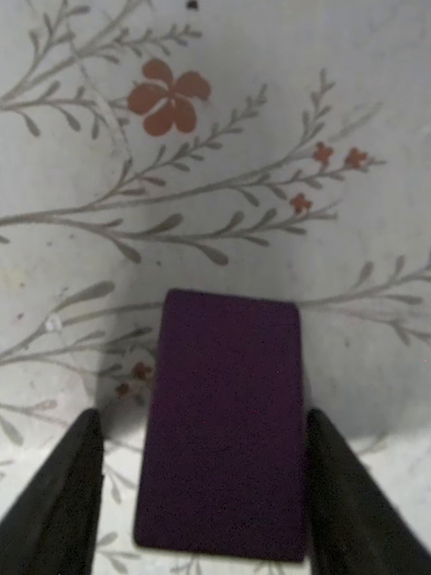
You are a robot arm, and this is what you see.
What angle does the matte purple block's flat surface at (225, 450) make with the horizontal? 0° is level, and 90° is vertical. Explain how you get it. Normal (right, down, forward): (0.05, -0.22, -0.97)
Up: (0.01, 0.43, -0.90)
Result: 39 degrees
